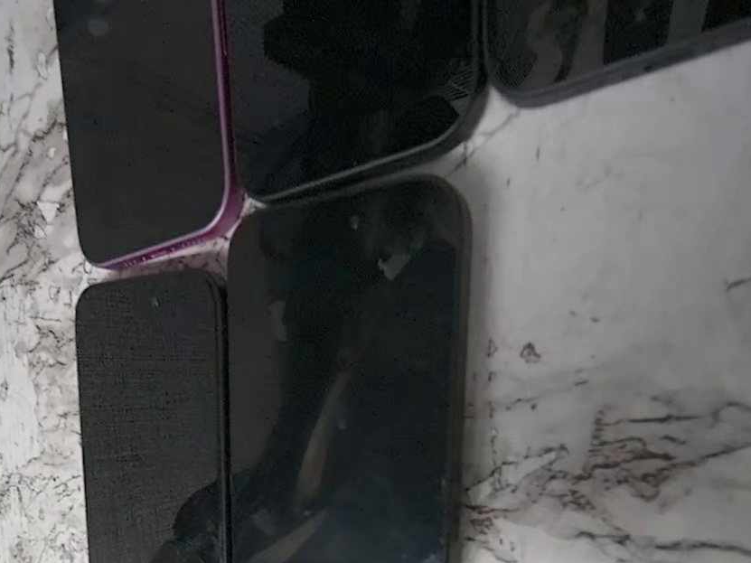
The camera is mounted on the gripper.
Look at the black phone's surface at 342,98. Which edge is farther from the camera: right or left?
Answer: The left edge.
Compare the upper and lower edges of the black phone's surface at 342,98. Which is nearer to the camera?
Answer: The lower edge.
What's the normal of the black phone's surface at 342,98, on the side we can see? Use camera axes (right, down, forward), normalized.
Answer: x=-0.48, y=-0.13, z=-0.87
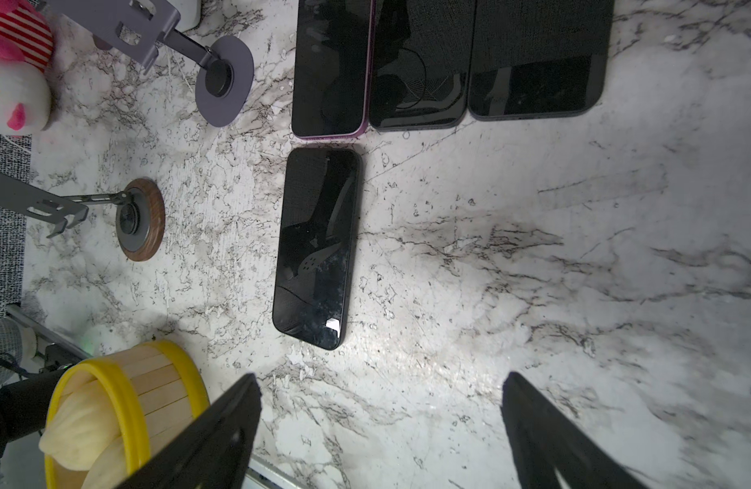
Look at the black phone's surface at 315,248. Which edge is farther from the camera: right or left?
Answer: The left edge.
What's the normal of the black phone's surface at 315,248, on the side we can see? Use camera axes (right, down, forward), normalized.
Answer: x=-0.43, y=0.02, z=-0.90
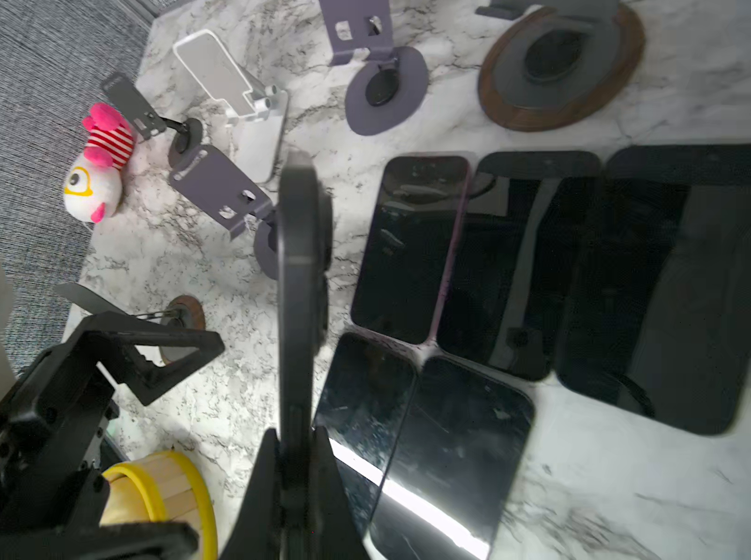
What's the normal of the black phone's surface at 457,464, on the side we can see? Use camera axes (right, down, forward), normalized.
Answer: x=-0.36, y=-0.14, z=-0.92
